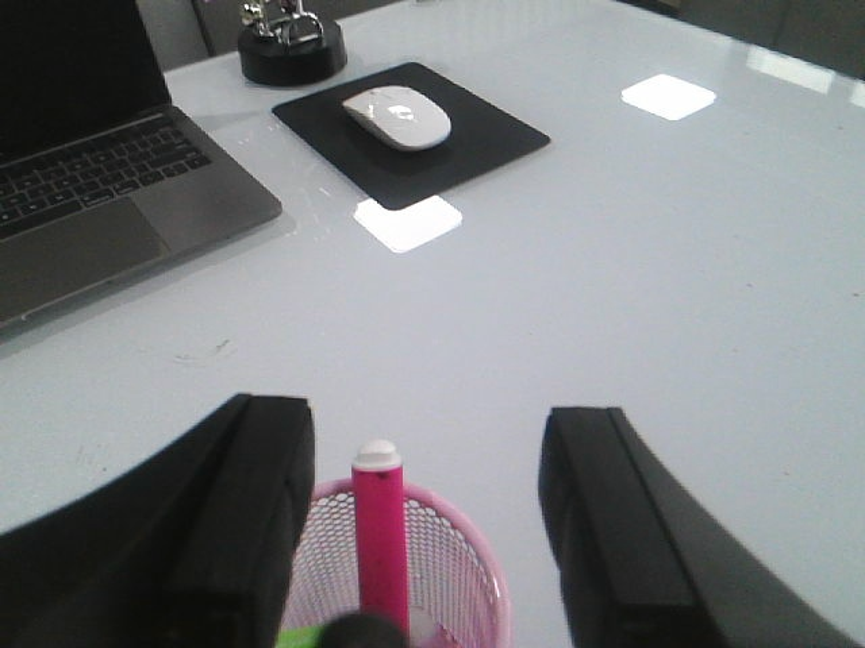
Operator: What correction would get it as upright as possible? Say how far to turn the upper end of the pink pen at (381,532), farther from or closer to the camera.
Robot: Turn it 28 degrees closer to the camera.
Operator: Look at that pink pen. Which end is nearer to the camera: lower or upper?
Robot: Upper.
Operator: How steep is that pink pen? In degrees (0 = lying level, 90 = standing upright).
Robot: 61 degrees.
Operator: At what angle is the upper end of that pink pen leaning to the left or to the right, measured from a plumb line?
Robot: 7 degrees right.
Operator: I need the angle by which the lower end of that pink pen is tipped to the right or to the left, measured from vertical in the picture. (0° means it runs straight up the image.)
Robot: 2 degrees right.
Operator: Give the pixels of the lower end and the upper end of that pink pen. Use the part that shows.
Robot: (385,634) and (377,440)
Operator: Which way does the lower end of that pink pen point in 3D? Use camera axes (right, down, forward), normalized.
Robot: (0.02, 0.96, 0.29)
